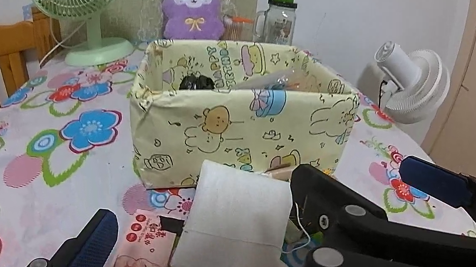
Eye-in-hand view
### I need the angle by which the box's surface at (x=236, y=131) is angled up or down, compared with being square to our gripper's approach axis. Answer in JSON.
{"direction": "down", "degrees": 23}

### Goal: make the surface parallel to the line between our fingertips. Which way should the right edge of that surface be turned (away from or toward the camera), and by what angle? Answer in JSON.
{"turn": "toward", "degrees": 9}

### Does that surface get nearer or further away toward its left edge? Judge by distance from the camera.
Nearer.

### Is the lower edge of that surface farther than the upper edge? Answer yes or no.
Yes.

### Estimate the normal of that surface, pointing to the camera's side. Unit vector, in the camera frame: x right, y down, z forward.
(0.23, 0.59, -0.77)

